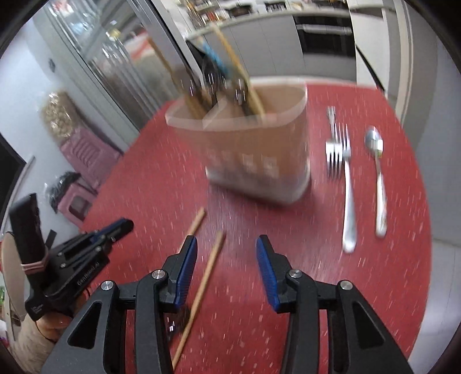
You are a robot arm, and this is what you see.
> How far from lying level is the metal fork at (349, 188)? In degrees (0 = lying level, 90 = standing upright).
3 degrees.
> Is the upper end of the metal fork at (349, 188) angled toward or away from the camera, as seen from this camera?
Away.
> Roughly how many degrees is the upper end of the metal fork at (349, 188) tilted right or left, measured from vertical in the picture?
3 degrees left.
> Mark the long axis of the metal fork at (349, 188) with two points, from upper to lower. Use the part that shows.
(341, 124) and (347, 252)
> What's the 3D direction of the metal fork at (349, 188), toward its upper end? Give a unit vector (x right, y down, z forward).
[0.28, -0.86, 0.44]
